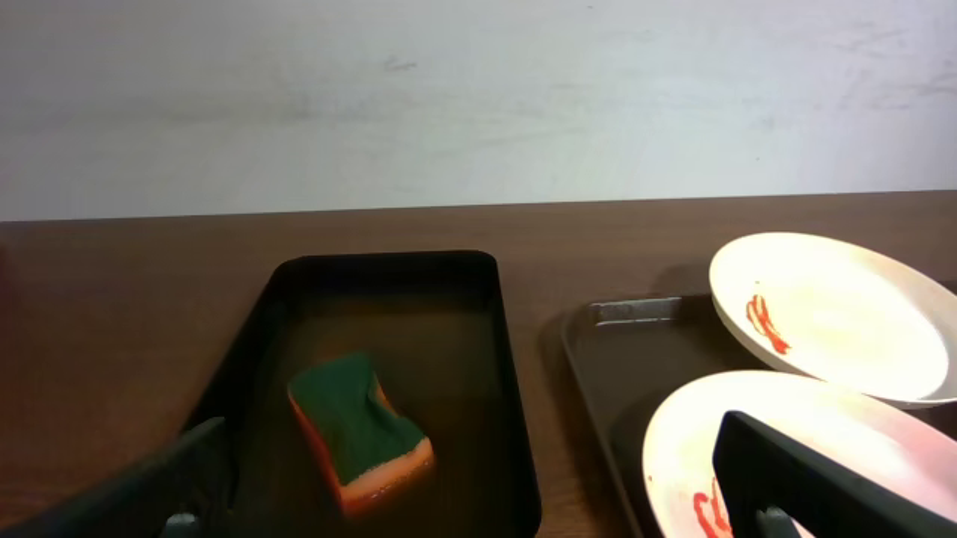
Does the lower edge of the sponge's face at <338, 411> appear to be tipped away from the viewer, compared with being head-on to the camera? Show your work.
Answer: Normal (right, down, forward): (0.02, -0.84, -0.55)
Result: no
